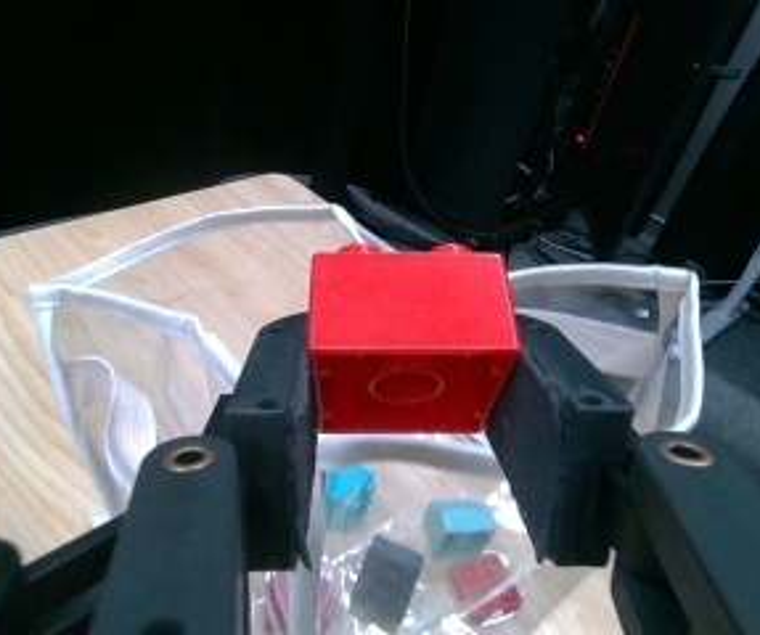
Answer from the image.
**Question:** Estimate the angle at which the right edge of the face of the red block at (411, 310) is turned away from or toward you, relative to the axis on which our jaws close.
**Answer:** 1° away

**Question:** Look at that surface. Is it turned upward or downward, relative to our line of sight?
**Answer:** up

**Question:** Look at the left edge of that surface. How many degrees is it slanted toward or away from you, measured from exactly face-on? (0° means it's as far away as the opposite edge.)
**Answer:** 7° toward

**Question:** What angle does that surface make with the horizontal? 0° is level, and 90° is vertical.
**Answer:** 17°

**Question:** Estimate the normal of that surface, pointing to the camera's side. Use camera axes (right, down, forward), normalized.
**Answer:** [0.05, -0.57, -0.82]

